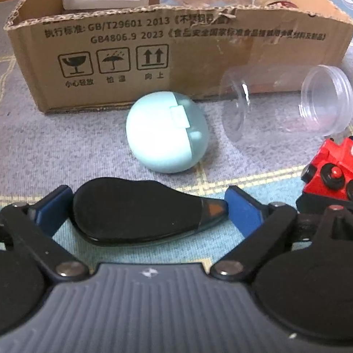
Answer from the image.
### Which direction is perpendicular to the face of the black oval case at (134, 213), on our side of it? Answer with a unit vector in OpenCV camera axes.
[0.11, -0.42, -0.90]

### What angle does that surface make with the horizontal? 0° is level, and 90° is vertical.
2°

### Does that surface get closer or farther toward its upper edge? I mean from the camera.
Farther

